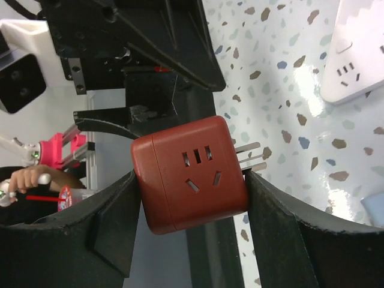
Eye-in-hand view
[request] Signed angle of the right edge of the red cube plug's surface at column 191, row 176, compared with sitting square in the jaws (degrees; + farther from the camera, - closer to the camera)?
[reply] -4
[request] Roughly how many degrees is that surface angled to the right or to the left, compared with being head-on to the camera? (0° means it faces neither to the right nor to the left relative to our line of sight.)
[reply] 5 deg left
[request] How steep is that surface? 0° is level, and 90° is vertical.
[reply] 40 deg
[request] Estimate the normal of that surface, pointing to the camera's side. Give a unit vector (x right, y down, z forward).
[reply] x=-0.09, y=-0.11, z=-0.99
